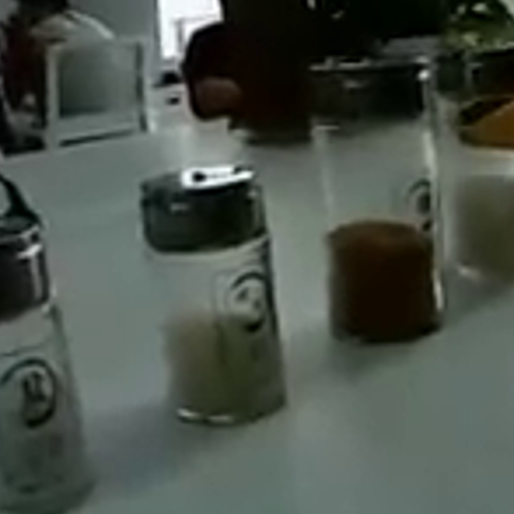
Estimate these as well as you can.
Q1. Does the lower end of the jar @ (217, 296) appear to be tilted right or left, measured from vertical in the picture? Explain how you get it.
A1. Ends: lower (236, 423); upper (199, 169)
Result: right

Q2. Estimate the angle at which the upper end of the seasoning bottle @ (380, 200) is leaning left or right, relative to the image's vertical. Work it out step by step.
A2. Ends: upper (372, 61); lower (385, 339)
Result: left by 3 deg

